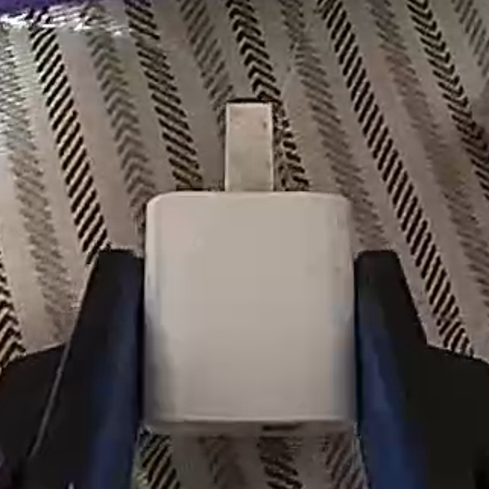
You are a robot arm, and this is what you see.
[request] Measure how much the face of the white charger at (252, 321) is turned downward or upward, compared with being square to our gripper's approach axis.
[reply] 38° upward
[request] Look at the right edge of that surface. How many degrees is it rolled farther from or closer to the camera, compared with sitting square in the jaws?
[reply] 1° farther from the camera
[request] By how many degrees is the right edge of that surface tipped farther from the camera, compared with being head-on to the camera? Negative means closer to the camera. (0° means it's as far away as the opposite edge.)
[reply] 2
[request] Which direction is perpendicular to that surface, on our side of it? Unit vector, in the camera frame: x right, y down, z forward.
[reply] (0.03, -0.18, -0.98)
